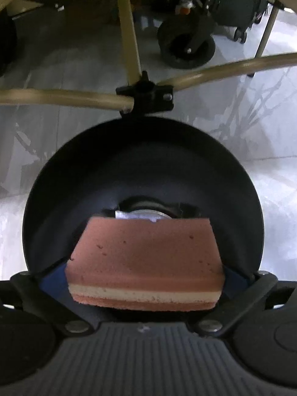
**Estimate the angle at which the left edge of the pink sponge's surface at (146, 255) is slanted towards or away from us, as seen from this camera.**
away by 3 degrees

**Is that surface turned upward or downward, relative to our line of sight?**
up

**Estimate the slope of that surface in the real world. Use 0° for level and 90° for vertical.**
38 degrees

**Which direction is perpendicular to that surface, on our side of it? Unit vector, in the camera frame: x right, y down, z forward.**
x=-0.03, y=-0.85, z=-0.53

